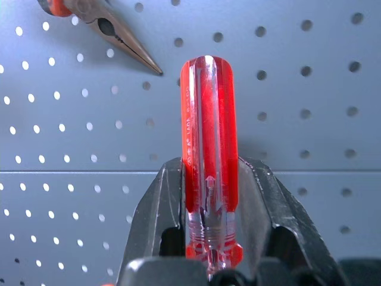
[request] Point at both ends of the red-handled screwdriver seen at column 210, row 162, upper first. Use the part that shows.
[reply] column 206, row 55 and column 213, row 276
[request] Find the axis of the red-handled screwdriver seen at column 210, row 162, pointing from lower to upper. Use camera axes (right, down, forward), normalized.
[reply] x=-0.03, y=-1.00, z=0.04
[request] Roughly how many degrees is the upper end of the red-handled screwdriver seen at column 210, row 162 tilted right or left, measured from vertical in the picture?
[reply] Left by 2°.
